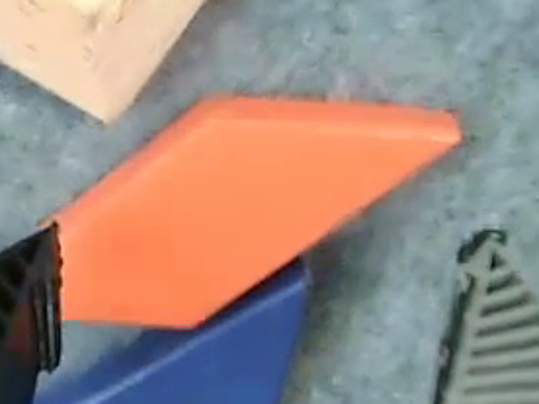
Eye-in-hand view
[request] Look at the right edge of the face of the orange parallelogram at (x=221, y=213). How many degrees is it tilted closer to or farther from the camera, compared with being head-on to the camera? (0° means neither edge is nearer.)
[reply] farther from the camera by 1°
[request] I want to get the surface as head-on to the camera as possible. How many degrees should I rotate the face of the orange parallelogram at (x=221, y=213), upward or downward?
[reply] turn it upward by 27°
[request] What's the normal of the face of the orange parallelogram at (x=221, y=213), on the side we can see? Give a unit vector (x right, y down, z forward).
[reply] (0.06, 0.44, -0.90)
